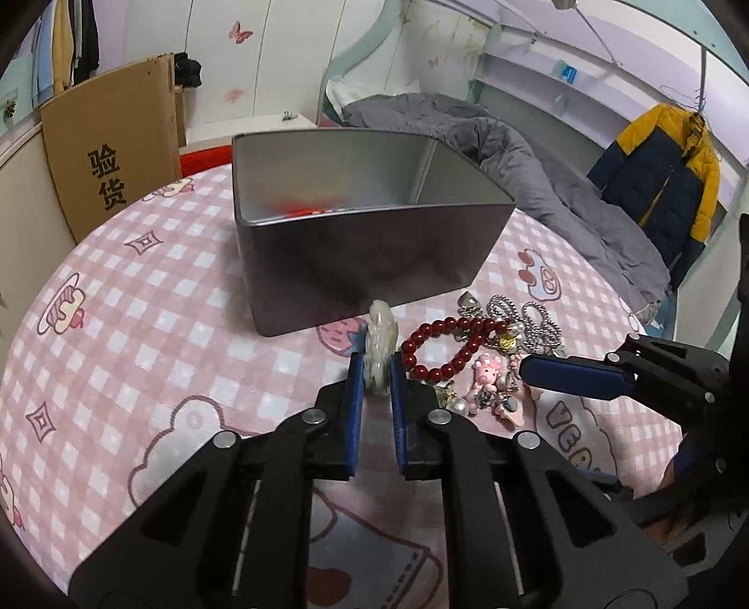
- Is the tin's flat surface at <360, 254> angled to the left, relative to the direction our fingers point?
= no
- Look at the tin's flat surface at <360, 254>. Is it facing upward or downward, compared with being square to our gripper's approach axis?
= down
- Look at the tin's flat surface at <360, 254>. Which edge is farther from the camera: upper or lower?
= lower
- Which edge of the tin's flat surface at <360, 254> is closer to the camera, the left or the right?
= left
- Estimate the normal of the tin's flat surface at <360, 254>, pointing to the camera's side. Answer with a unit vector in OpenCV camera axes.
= [0.41, 0.76, -0.50]
